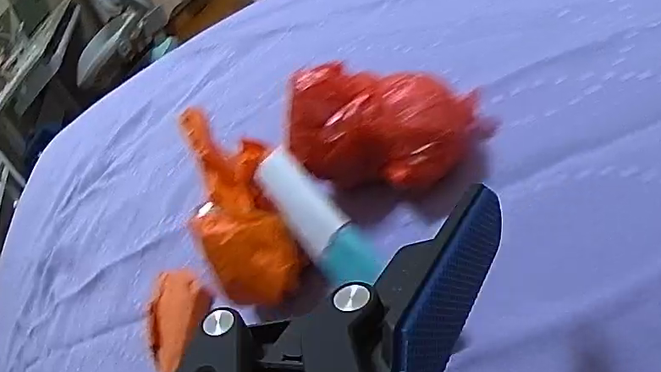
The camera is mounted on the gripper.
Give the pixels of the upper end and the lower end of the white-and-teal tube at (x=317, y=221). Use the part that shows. (x=268, y=154) and (x=371, y=285)
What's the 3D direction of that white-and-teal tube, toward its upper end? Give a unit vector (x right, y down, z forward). (-0.55, -0.63, 0.55)
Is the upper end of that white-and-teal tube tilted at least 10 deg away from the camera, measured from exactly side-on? Yes.
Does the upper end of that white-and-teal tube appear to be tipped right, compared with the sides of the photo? No.
